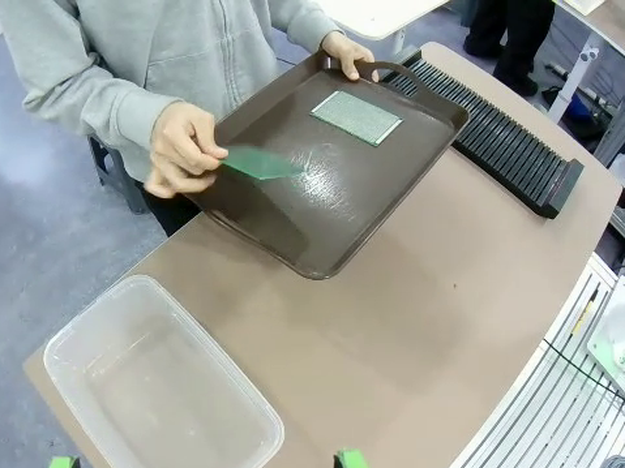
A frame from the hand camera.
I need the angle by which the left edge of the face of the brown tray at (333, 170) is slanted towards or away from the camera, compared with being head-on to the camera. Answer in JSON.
{"direction": "none", "degrees": 0}
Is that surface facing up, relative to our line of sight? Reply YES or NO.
YES
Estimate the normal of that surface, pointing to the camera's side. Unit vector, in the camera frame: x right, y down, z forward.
(-0.03, -0.58, -0.81)
